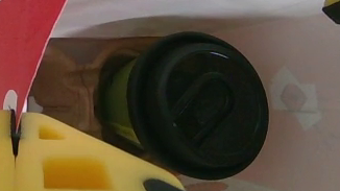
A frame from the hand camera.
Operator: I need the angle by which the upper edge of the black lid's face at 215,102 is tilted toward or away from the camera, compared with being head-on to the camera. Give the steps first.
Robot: Normal (right, down, forward): (0.42, 0.02, -0.91)
Result: Toward by 2°.
